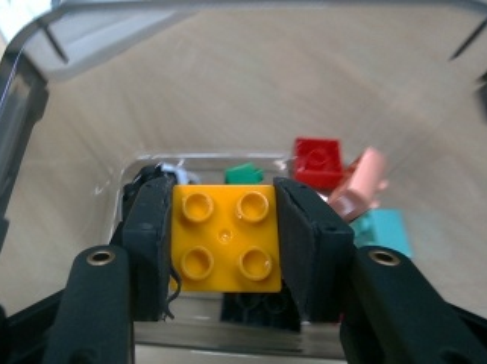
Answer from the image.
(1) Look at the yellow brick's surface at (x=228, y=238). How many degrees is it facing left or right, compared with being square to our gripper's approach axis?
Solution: left by 7°
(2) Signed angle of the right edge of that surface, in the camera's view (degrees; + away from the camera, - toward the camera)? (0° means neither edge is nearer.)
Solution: 0
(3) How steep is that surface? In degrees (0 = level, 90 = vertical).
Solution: 12°
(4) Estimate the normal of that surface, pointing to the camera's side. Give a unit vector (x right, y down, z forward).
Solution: [0.05, -0.23, -0.97]
